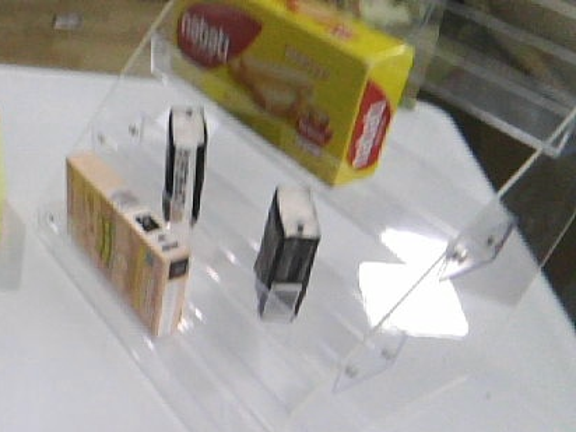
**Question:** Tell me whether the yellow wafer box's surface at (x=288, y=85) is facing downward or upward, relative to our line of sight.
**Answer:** down

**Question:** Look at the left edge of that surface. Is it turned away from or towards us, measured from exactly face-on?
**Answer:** away

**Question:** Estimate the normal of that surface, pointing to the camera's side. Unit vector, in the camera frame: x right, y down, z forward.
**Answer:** x=-0.75, y=0.28, z=-0.60

